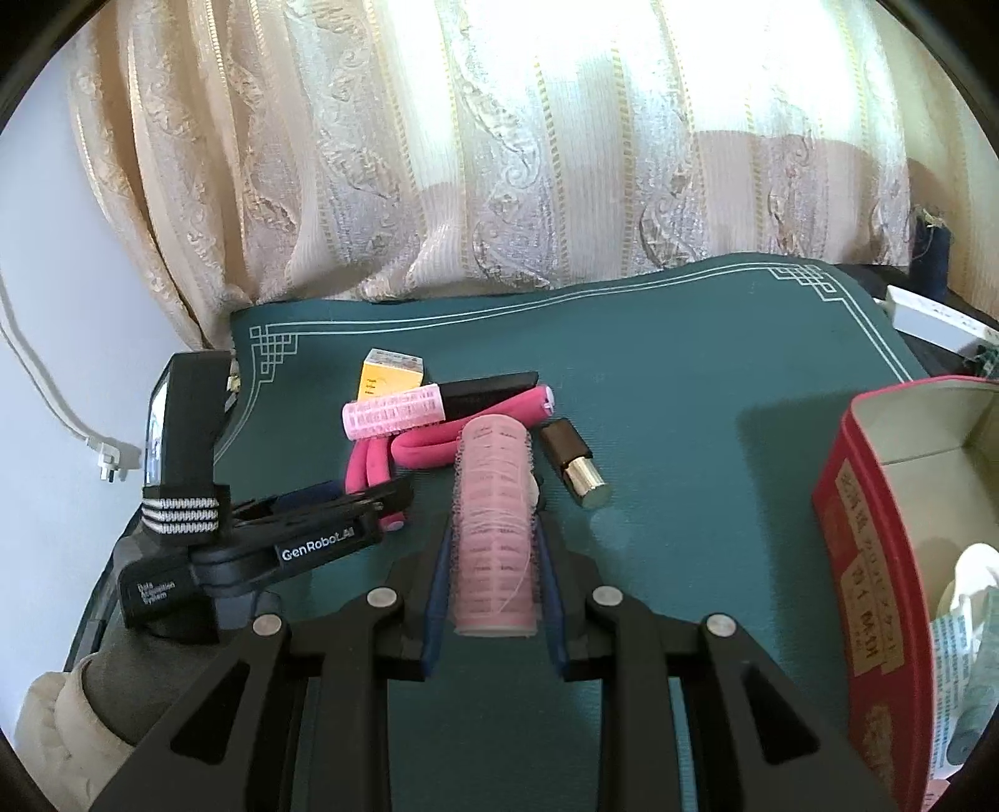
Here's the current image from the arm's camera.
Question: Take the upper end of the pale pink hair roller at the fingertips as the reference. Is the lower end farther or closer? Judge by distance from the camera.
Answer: closer

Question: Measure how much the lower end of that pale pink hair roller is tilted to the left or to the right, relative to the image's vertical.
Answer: right by 3 degrees

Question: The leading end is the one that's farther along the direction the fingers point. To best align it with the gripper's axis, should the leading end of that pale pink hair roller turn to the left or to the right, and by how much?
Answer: turn it right by 4 degrees

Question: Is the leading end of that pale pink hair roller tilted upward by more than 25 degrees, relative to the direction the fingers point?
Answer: yes

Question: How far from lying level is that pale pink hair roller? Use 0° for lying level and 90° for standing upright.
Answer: 8 degrees

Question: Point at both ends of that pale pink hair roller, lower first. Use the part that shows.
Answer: (500, 638) and (487, 415)

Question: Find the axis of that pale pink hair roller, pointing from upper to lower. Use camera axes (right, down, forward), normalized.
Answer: x=0.06, y=0.72, z=-0.69

